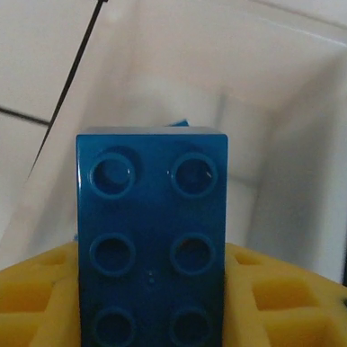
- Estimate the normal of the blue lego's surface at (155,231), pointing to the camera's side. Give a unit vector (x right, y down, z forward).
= (0.12, 0.20, -0.97)
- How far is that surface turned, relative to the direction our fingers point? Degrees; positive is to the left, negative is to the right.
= -2
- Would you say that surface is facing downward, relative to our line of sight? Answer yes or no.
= Yes
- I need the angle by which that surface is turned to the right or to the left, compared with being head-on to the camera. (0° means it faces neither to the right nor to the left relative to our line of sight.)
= 4 degrees right
